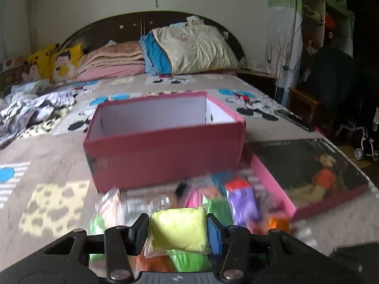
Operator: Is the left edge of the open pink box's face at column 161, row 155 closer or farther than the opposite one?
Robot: closer
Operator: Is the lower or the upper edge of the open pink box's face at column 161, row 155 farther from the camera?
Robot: lower
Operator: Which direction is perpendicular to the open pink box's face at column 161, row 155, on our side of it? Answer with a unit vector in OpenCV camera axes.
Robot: x=0.27, y=0.47, z=-0.84
